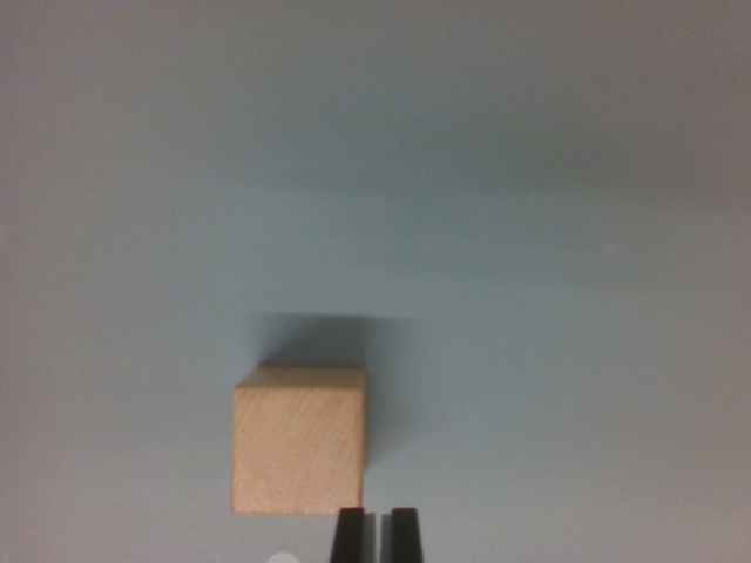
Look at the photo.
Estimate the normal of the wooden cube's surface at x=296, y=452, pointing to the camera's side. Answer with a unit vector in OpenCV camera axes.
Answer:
x=-0.02, y=0.04, z=-1.00
